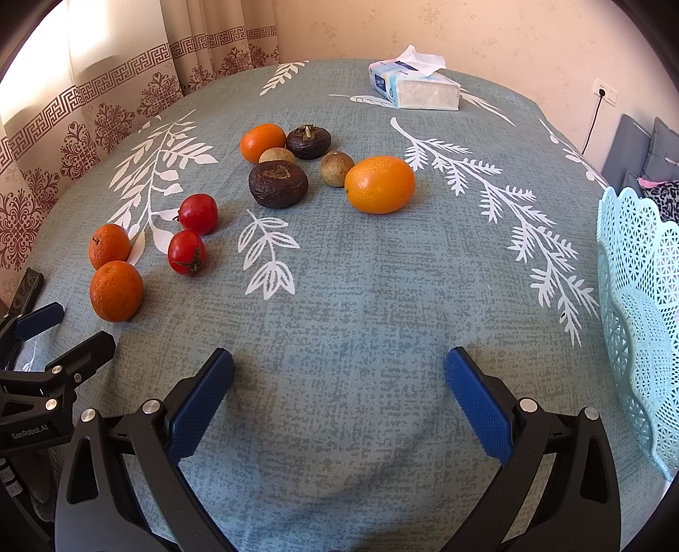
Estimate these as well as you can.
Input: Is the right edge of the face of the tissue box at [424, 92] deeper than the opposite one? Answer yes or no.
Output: yes
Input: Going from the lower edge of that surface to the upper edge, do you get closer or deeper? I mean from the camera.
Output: closer
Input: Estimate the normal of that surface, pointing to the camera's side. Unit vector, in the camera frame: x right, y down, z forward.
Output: x=0.15, y=0.77, z=-0.63
